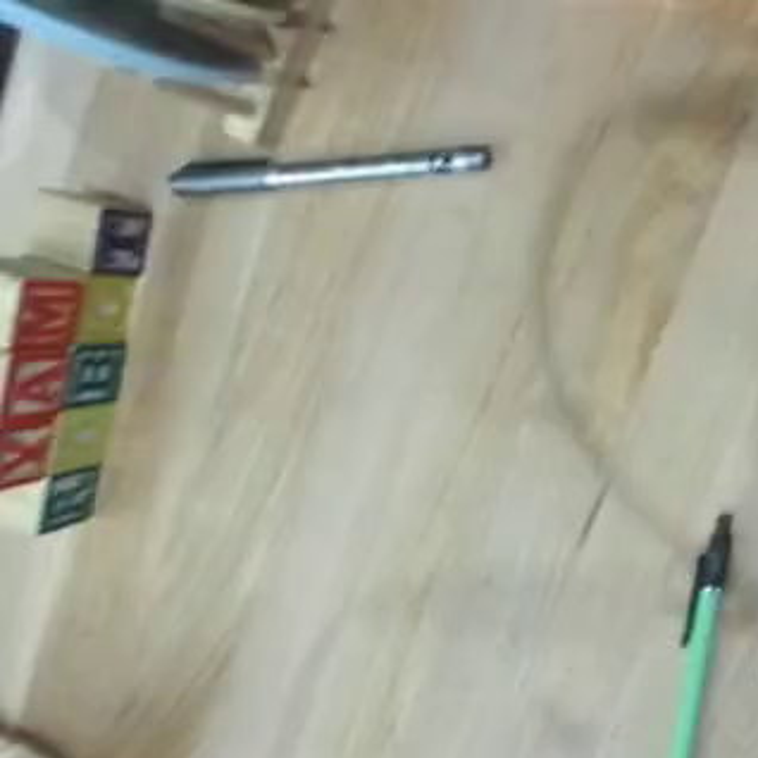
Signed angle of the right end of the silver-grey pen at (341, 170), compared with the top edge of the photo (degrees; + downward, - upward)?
-4
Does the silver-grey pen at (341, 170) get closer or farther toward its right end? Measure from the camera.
closer
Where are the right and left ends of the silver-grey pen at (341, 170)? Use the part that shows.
(493, 160) and (168, 181)
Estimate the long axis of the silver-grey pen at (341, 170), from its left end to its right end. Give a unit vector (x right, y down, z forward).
x=0.89, y=-0.06, z=-0.46
